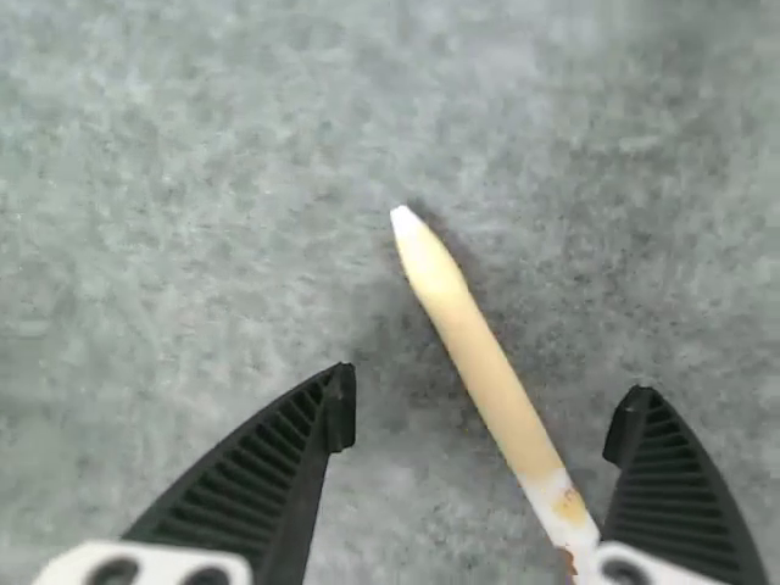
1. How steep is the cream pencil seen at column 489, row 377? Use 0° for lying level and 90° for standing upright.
1 degree
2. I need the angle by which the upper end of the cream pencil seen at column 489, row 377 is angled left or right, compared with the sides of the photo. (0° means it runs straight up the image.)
left by 28 degrees
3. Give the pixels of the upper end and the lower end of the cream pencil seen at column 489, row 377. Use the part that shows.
column 397, row 206 and column 597, row 578
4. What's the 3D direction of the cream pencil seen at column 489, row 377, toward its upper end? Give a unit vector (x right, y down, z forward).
x=-0.48, y=-0.88, z=-0.02
